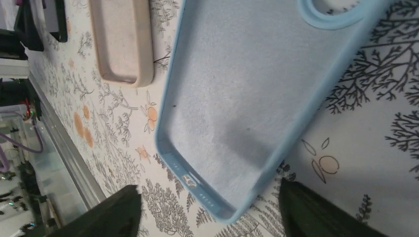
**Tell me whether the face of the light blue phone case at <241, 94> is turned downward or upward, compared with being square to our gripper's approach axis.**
up

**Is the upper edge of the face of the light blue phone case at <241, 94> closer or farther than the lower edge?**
closer

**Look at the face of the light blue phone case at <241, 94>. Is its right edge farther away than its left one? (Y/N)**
N

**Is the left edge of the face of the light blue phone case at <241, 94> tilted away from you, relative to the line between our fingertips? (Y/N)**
Y

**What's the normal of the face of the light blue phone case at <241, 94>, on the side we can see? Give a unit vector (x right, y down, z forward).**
[-0.68, 0.21, -0.70]

